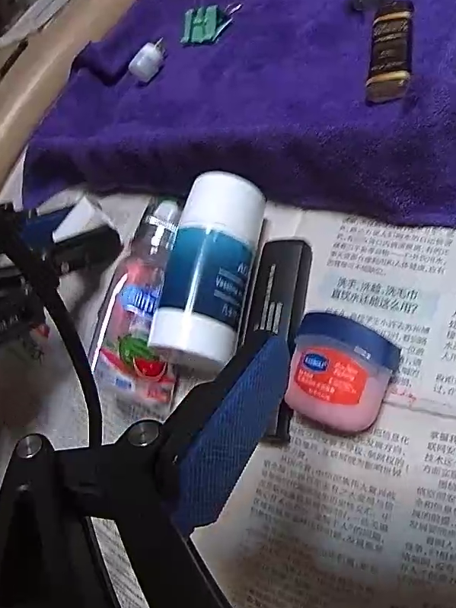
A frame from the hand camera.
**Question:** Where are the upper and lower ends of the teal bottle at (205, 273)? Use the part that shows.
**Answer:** (233, 174) and (185, 373)

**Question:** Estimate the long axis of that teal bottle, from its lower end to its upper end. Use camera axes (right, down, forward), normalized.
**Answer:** [0.22, -0.93, 0.29]

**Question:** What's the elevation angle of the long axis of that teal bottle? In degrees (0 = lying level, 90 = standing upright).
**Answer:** 1°.

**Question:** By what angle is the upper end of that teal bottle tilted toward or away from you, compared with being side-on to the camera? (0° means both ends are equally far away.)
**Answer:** 21° away from me.

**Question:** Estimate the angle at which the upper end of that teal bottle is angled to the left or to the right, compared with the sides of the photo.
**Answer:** 14° to the right.

